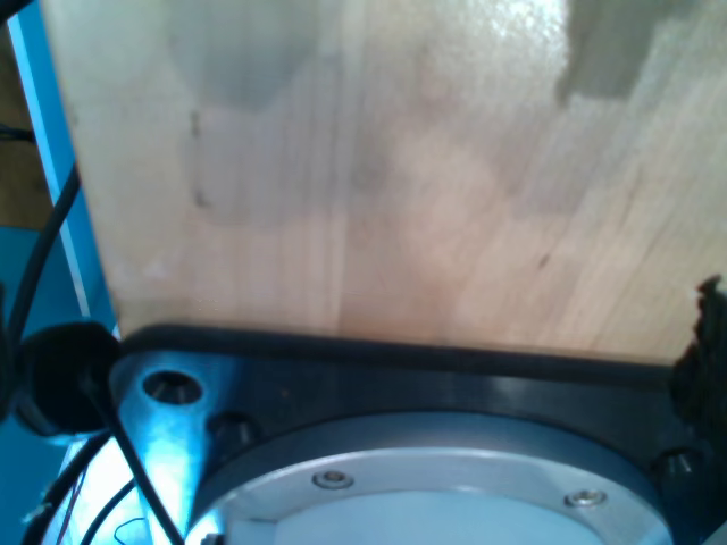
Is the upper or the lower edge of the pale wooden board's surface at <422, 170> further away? The lower edge.
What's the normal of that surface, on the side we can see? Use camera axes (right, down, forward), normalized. (-0.03, 0.68, -0.73)
